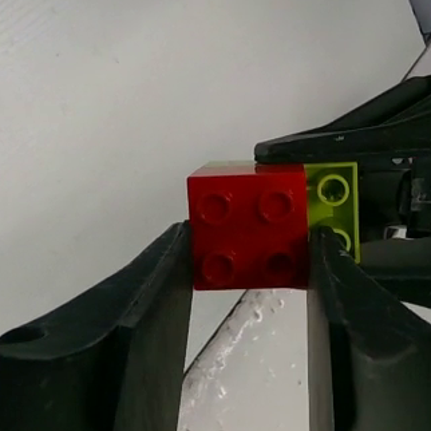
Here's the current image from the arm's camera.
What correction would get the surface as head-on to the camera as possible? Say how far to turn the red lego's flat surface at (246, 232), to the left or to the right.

turn it 4° to the right

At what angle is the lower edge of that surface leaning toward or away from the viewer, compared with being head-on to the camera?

12° away from the viewer

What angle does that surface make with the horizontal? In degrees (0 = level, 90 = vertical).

48°

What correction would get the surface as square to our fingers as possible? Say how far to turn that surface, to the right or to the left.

turn it 3° to the right

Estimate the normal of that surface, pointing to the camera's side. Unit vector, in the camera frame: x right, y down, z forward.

x=-0.13, y=0.17, z=-0.98

